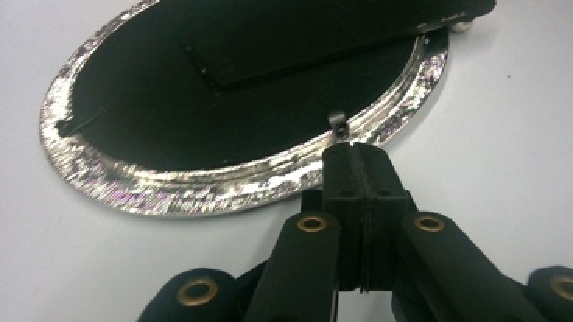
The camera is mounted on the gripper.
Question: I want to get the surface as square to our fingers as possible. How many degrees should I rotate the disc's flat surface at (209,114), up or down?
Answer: turn it 43° down

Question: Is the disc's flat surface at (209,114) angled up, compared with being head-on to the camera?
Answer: yes

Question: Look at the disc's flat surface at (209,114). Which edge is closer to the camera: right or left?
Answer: the right edge

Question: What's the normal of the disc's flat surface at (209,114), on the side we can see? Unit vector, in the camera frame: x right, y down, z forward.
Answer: (-0.12, -0.50, -0.86)

